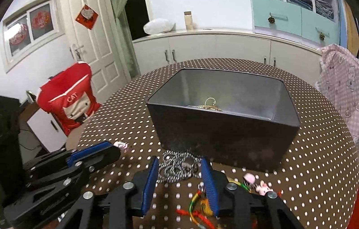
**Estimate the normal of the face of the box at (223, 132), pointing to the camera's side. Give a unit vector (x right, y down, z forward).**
[-0.39, 0.59, -0.70]

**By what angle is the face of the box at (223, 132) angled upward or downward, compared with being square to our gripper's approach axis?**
downward by 30 deg

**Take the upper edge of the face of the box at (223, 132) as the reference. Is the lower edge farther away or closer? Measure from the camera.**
farther away

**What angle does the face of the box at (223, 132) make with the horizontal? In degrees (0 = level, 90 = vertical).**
89 deg

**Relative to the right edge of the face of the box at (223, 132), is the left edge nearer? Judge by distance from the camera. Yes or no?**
no

